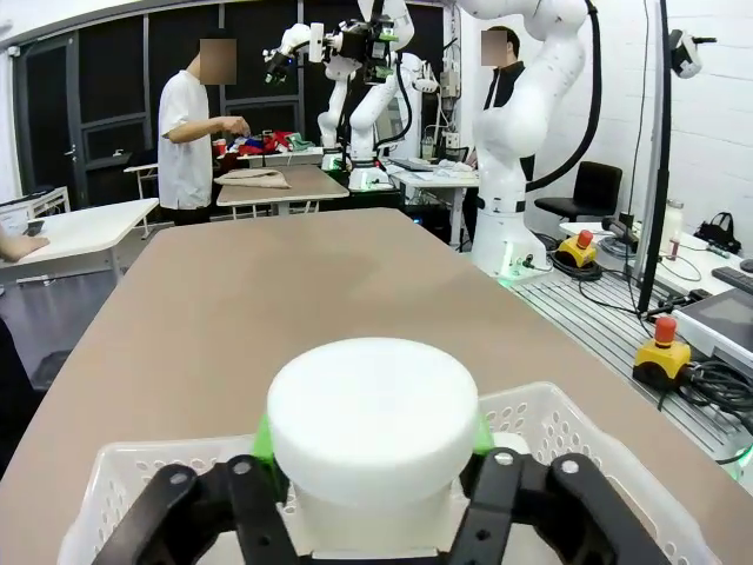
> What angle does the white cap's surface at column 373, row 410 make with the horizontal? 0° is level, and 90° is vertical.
2°
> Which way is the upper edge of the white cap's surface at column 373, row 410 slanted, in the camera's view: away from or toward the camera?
Away
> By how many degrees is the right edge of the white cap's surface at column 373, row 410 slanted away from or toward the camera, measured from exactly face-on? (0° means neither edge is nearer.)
2° toward
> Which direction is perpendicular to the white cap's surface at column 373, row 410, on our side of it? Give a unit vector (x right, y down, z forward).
[-0.02, -0.91, -0.41]
